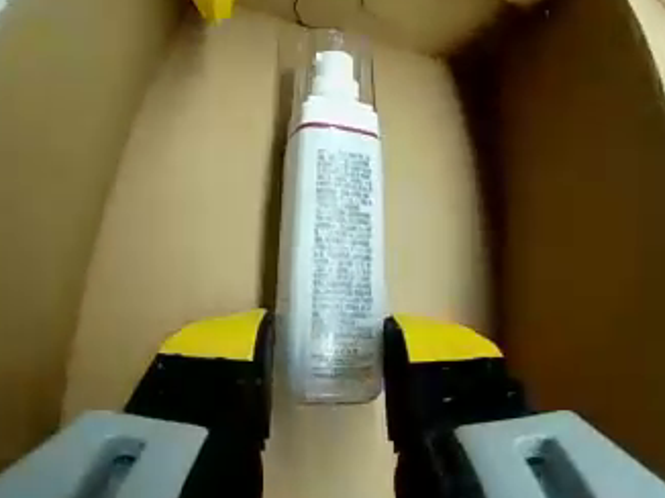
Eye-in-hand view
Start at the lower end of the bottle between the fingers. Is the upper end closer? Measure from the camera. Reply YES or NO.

NO

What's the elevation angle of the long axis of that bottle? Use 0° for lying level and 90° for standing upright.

1 degree

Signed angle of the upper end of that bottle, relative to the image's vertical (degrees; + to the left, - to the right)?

-2

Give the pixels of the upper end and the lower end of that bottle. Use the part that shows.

[338, 33] and [323, 403]

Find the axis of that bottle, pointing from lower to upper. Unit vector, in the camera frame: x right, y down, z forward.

[0.04, -0.97, 0.25]

